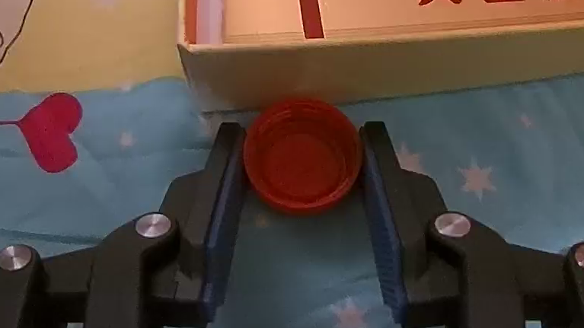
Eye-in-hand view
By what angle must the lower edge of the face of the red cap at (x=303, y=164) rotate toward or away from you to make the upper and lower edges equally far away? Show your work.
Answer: Normal (right, down, forward): [0.06, -0.11, -0.99]
Result: Turn it 6° away from me
